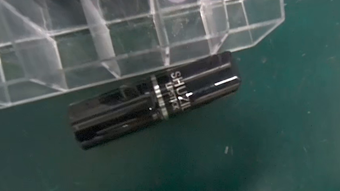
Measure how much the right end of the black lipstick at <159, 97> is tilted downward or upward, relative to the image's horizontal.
up by 20°
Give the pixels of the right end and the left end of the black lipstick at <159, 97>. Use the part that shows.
<237, 68> and <72, 130>
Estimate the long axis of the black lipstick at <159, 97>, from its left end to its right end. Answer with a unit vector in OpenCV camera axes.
[0.94, -0.34, 0.02]
